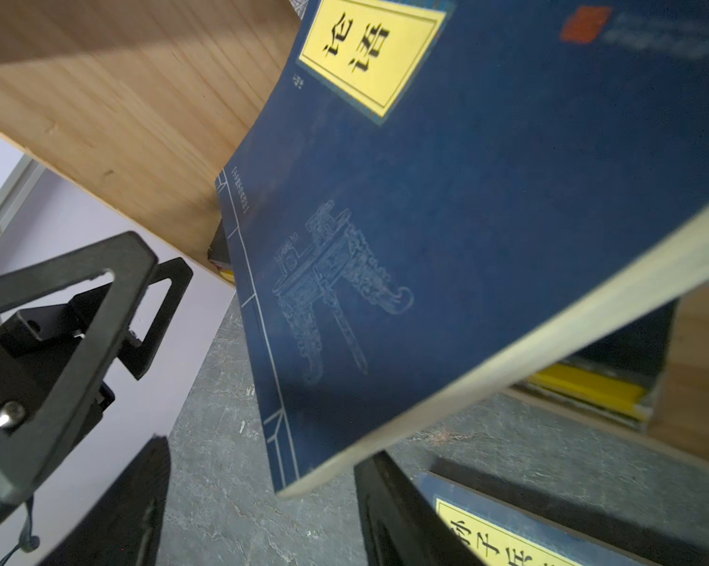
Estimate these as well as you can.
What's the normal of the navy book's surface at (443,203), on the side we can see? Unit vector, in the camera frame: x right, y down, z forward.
(-0.67, -0.23, -0.70)
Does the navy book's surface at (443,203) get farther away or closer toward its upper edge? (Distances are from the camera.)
farther away
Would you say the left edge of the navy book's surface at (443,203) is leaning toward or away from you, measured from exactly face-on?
away from me
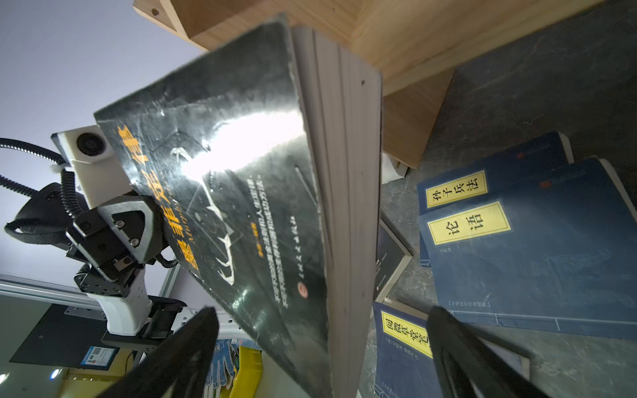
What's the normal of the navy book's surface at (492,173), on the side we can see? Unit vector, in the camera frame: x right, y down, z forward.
(-0.90, -0.20, -0.38)
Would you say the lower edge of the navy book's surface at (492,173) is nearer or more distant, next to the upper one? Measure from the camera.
nearer
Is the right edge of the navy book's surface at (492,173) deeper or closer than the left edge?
closer
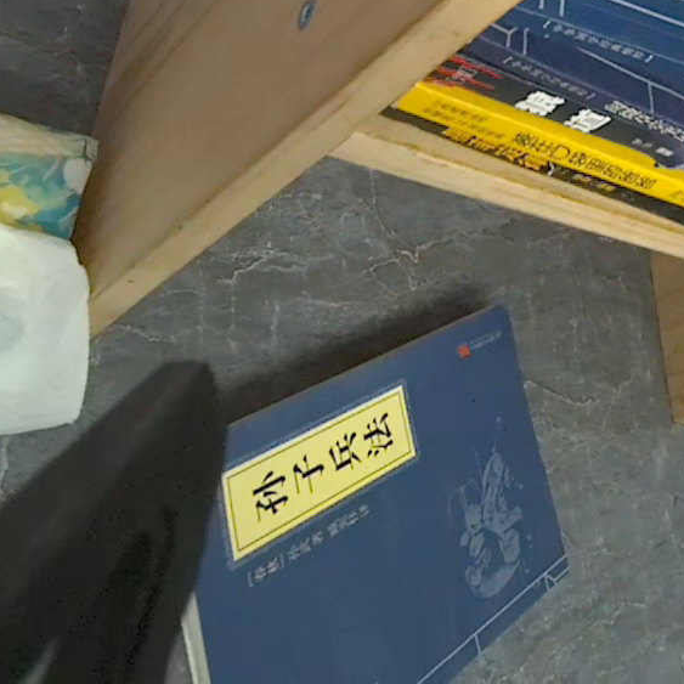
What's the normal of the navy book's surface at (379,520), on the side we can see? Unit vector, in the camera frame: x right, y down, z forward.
(0.51, -0.13, -0.85)
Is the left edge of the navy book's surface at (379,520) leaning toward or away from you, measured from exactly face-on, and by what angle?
33 deg toward me
